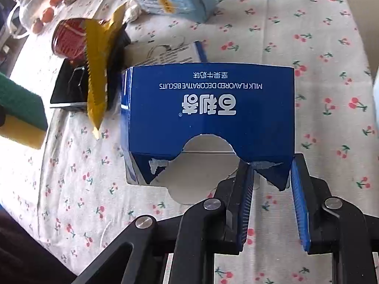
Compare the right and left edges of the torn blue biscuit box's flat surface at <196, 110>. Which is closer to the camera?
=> Right.
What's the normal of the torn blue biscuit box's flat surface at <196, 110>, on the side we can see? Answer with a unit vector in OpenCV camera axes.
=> [-0.25, 0.08, -0.97]
